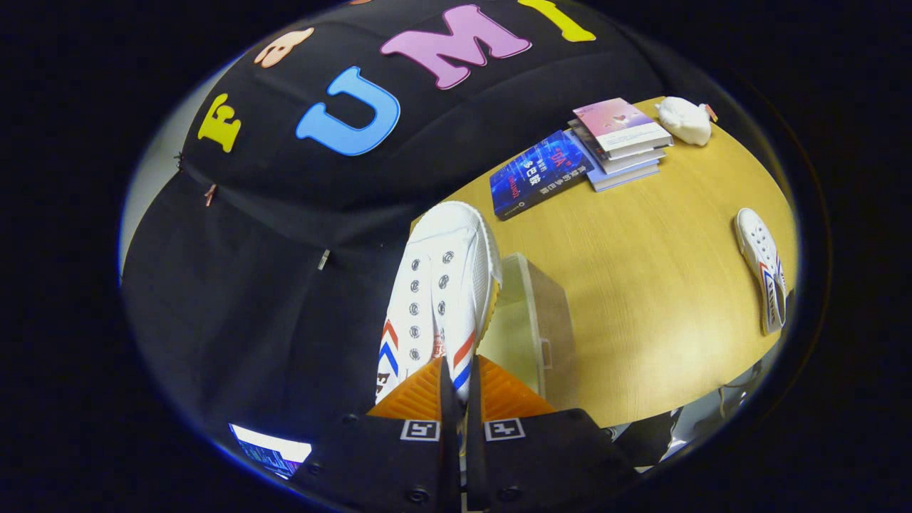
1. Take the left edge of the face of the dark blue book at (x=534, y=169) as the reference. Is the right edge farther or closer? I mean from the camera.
Closer
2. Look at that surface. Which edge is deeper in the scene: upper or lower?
Upper
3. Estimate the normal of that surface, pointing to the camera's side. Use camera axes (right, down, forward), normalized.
[-0.76, -0.36, -0.54]
